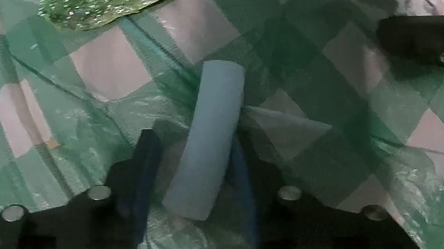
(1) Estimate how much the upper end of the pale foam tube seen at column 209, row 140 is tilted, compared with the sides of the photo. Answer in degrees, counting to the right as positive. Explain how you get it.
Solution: Ends: upper column 230, row 61; lower column 186, row 218
Result: 16
